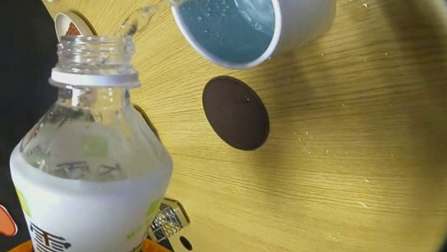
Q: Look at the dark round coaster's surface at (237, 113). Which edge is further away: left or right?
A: left
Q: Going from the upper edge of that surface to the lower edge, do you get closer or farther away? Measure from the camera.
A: farther away
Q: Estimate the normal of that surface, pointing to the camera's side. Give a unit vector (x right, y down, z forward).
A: (-0.64, 0.42, -0.64)
